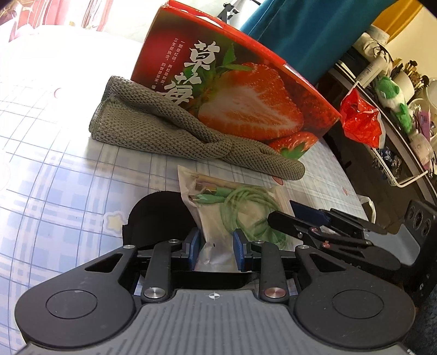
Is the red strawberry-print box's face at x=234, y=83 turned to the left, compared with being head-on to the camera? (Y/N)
N
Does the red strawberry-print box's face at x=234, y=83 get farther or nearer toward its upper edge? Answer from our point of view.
Nearer.
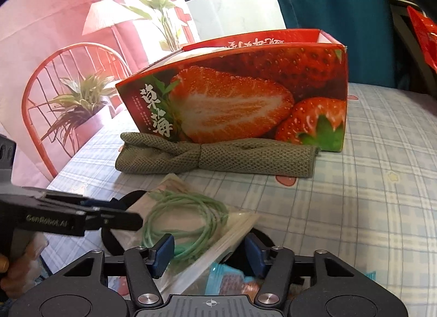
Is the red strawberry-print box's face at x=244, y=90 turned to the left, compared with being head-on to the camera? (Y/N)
Y
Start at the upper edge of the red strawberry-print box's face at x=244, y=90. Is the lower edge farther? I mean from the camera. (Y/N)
Y
